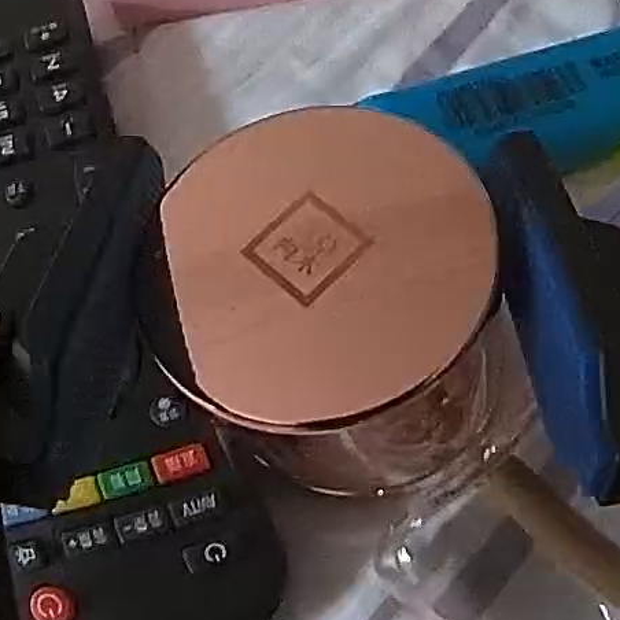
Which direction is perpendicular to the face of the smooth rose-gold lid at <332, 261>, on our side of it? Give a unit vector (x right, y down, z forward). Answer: x=-0.14, y=-0.30, z=-0.94
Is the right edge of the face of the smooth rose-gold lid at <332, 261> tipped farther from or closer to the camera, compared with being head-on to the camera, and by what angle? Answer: Closer by 7°
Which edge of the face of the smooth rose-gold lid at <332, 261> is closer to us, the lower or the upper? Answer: Lower
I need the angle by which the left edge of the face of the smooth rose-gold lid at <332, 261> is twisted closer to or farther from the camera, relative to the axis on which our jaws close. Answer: Farther by 9°
